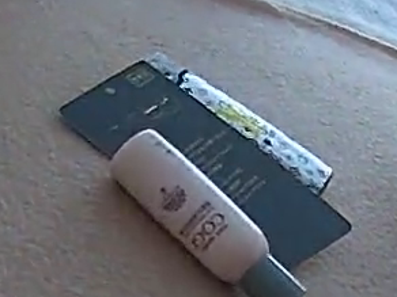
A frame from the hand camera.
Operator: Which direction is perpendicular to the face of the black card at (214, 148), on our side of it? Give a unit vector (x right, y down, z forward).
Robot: x=0.36, y=-0.65, z=-0.67
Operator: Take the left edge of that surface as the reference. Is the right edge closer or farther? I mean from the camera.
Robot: farther
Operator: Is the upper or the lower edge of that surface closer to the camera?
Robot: the lower edge
